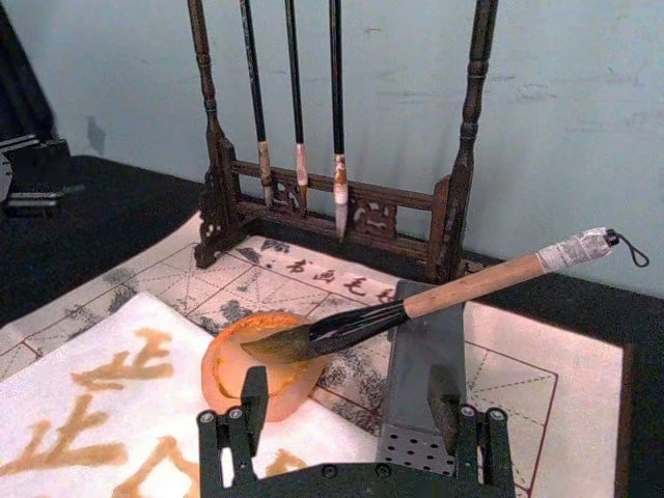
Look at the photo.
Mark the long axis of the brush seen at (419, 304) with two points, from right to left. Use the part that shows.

(617, 236) and (246, 363)

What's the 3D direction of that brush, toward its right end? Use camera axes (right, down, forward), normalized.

[0.81, -0.37, -0.45]

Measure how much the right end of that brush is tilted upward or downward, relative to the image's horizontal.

19° upward

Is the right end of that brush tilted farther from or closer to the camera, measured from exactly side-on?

closer to the camera

